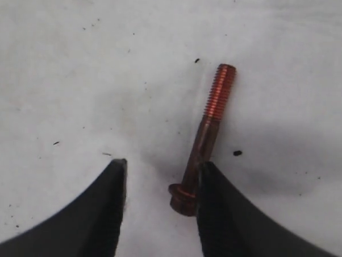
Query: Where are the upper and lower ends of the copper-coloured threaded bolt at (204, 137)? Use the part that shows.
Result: (230, 65) and (178, 212)
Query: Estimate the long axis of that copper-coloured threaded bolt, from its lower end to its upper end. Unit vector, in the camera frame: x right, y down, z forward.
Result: x=0.32, y=-0.93, z=-0.15
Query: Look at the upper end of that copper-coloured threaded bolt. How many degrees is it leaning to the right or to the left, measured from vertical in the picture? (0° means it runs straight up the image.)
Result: to the right by 20 degrees
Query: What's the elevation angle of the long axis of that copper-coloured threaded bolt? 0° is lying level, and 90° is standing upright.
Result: 3 degrees
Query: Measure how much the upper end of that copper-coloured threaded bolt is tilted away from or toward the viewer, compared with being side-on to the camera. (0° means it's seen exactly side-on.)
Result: toward the viewer by 9 degrees
